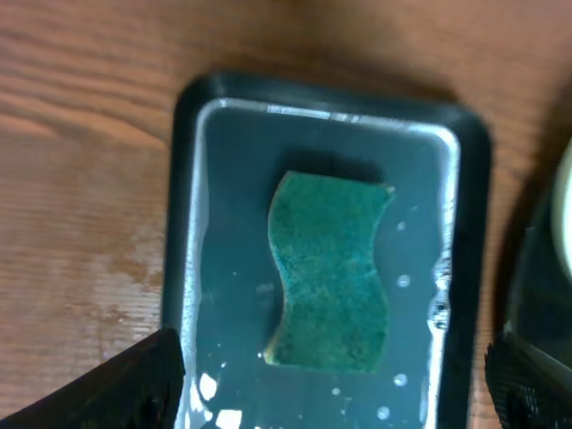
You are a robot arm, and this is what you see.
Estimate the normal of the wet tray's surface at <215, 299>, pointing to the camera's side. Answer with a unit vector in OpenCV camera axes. [0.07, 0.03, -1.00]
